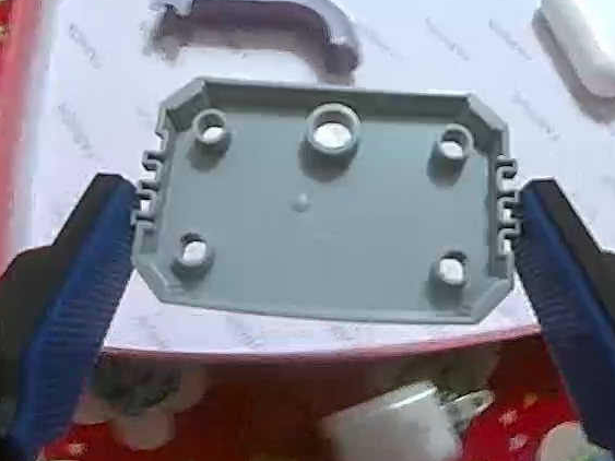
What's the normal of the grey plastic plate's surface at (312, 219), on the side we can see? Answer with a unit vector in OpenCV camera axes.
x=-0.05, y=-0.23, z=-0.97

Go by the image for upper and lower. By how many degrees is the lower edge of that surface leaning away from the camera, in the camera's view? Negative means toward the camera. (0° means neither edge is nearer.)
-14

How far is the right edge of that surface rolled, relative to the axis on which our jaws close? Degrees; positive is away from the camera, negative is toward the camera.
-3

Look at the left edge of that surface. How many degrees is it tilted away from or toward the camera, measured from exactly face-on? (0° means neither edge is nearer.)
Away by 2 degrees

